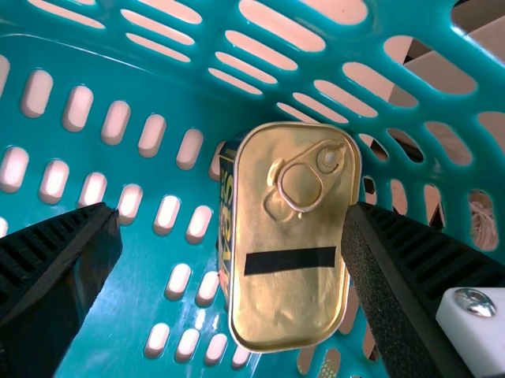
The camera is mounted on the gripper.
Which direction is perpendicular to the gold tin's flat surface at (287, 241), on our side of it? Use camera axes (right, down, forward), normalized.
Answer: (0.23, 0.17, -0.96)
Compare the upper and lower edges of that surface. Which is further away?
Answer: lower
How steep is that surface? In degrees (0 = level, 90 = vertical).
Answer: 2 degrees
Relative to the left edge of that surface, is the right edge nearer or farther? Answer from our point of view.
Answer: farther
